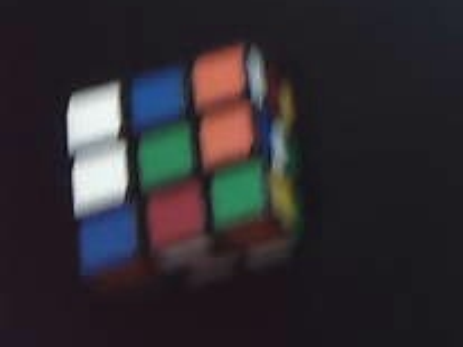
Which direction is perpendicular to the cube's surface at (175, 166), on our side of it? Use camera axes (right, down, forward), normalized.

(-0.28, -0.17, -0.95)

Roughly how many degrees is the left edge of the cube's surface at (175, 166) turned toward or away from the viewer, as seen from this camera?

19° away from the viewer

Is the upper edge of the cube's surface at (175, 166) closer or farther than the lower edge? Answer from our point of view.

farther

